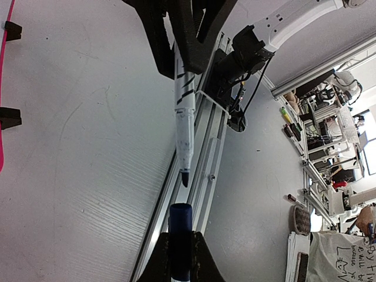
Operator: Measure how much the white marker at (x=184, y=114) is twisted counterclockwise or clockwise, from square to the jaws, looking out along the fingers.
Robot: 3° CCW
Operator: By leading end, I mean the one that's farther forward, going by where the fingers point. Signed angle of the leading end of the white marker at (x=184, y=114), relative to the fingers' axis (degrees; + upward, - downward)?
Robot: 62
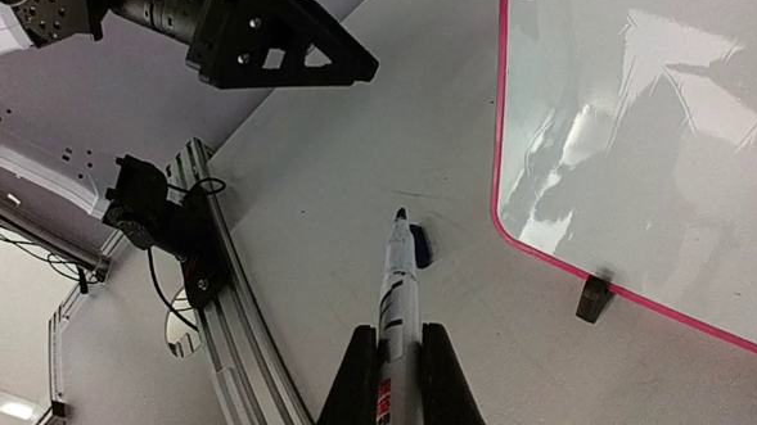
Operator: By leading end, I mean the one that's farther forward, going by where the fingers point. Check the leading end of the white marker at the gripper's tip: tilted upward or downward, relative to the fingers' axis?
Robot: down
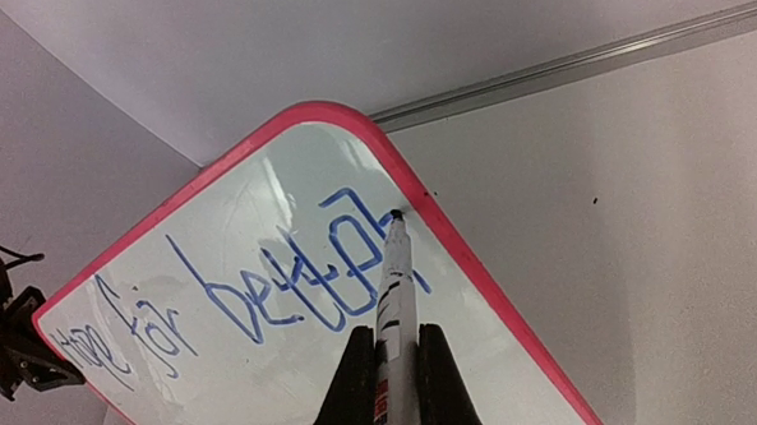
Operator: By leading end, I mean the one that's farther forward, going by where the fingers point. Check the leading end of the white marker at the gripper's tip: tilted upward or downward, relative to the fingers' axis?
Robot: down
